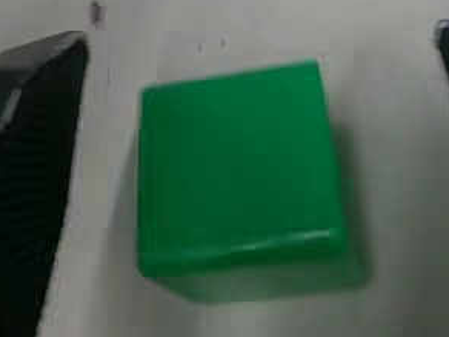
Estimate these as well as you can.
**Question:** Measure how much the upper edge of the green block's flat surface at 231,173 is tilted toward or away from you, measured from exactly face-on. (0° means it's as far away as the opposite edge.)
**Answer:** Away by 18°.

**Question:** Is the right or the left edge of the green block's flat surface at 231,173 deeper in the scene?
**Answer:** Left.

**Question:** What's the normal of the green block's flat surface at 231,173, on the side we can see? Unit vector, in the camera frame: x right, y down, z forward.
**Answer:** (-0.28, -0.31, -0.91)

